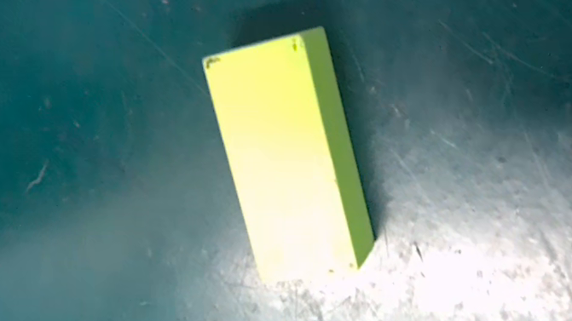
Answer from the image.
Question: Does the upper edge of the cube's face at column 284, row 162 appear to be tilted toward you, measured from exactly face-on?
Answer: yes

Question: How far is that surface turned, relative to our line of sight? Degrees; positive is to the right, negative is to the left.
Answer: -25

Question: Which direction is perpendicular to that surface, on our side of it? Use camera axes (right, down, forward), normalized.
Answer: x=-0.40, y=0.30, z=-0.86

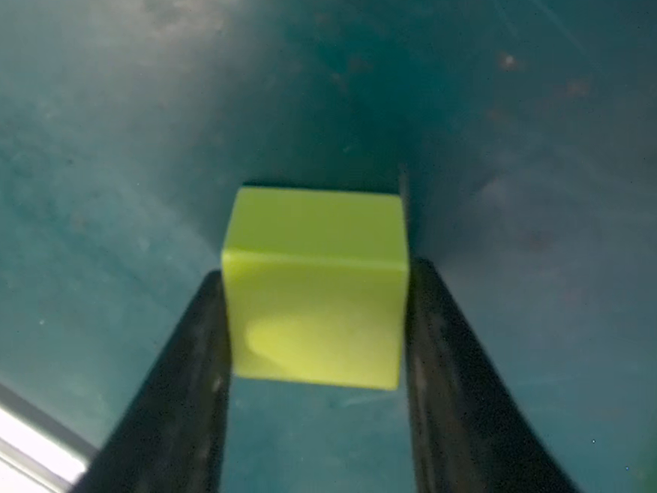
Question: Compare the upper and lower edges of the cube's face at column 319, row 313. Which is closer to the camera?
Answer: the upper edge

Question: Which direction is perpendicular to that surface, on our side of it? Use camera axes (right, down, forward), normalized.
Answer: x=-0.03, y=0.71, z=-0.71

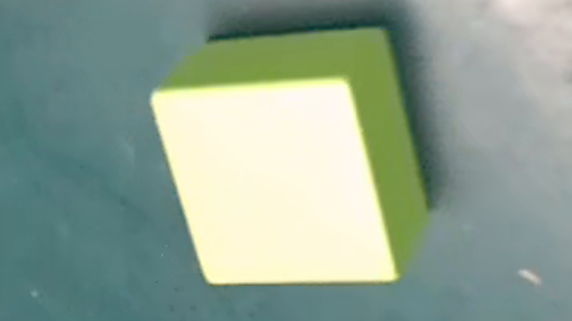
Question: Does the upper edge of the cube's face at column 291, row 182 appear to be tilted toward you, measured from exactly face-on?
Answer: yes

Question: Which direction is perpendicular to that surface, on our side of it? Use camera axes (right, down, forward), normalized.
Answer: x=-0.38, y=0.51, z=-0.77

